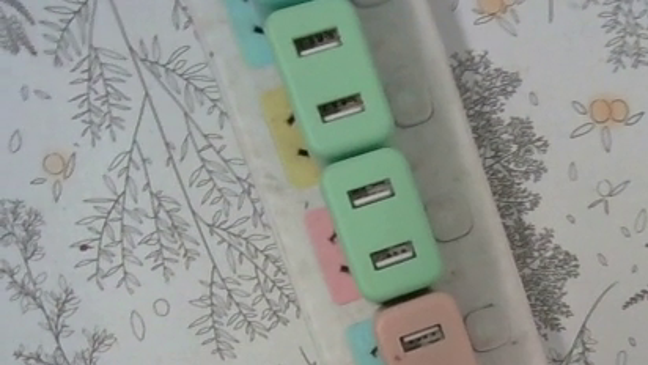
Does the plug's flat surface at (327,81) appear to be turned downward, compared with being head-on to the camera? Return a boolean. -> False
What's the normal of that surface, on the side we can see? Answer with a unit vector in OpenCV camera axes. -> (-0.13, -0.18, -0.97)
